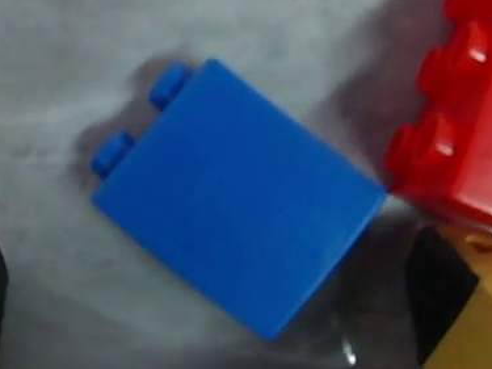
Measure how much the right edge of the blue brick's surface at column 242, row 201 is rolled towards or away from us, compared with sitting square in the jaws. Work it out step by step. Normal (right, down, forward): [0.04, 0.04, -1.00]
Line between the fingertips: [1.00, -0.01, 0.07]
Result: 2° towards us.
